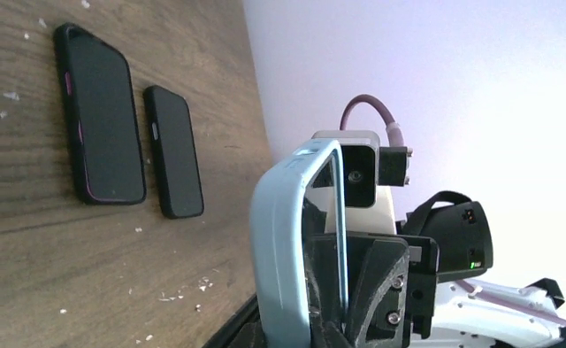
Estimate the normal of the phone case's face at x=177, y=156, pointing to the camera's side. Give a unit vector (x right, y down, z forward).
[0.95, -0.18, -0.26]
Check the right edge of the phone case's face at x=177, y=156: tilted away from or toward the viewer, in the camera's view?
Away
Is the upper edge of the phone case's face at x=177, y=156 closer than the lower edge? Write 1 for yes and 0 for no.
0
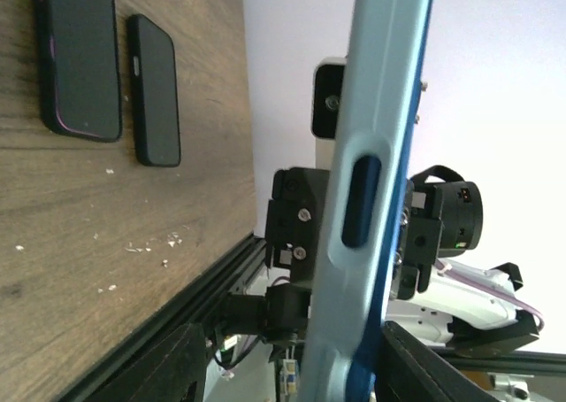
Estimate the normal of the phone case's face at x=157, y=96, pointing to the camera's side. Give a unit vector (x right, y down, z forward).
[0.98, -0.03, -0.19]
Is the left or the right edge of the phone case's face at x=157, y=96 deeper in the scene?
Right
